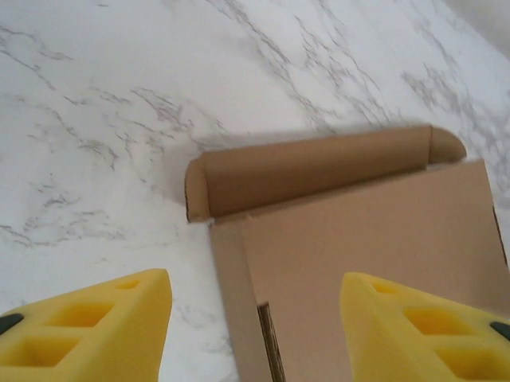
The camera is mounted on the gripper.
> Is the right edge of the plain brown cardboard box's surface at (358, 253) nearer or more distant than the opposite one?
more distant
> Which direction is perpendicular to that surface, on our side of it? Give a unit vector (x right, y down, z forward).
x=0.46, y=-0.13, z=-0.88
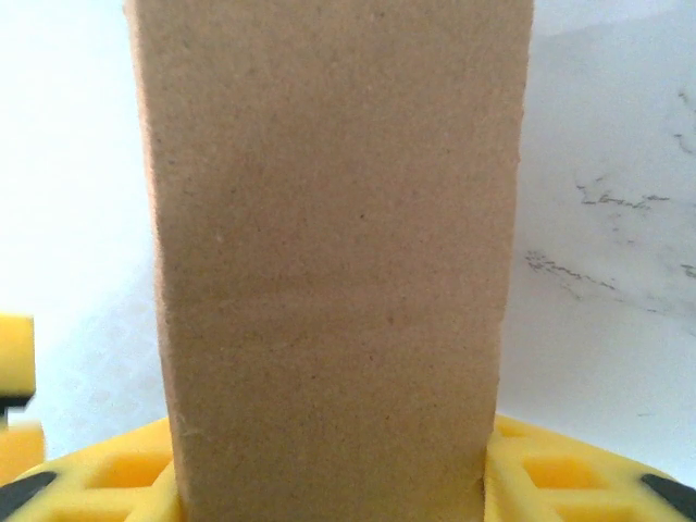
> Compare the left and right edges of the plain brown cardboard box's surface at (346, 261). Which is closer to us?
left
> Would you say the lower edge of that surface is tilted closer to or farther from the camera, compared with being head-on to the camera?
farther
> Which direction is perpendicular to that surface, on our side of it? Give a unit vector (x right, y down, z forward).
x=0.18, y=0.21, z=-0.96
